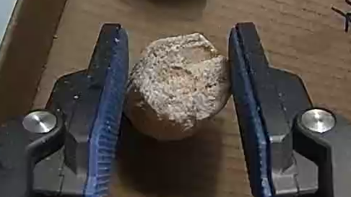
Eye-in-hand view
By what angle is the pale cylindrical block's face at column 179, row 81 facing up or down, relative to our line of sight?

14° up

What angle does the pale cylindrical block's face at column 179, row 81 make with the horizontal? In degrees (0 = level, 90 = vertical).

8°

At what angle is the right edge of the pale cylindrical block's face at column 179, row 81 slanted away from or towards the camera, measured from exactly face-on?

11° away from the camera

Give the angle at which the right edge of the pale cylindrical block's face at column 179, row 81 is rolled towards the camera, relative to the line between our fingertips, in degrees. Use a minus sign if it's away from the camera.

-10

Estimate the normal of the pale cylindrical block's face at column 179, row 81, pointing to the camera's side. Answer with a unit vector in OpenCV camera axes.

x=0.18, y=-0.21, z=-0.96

